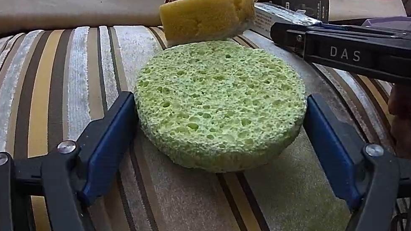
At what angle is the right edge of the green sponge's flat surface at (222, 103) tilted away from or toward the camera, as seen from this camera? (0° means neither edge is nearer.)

3° away.

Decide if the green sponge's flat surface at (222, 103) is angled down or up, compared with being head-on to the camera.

Up.

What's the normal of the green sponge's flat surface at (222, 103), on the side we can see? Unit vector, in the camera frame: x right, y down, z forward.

(0.00, -0.63, -0.78)

